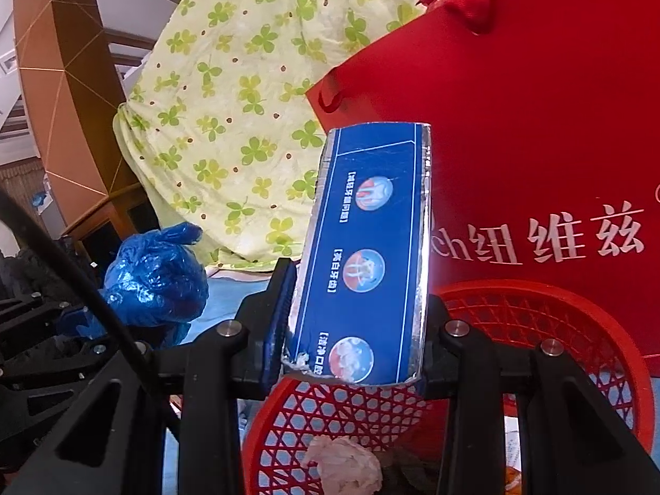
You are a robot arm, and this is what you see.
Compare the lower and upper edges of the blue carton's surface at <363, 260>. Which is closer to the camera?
lower
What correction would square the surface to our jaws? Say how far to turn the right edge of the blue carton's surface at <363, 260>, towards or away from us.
turn it away from us by 14 degrees
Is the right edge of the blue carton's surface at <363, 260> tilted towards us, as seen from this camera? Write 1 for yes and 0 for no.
1
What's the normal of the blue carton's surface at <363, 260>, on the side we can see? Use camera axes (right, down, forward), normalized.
[-0.26, -0.39, -0.88]
